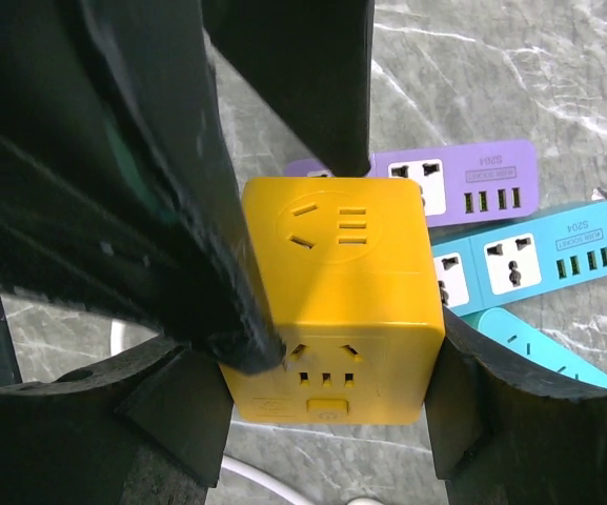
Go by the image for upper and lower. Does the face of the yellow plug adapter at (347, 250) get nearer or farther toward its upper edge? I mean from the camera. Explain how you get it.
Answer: Normal (right, down, forward): x=-0.08, y=-0.68, z=-0.72
Result: farther
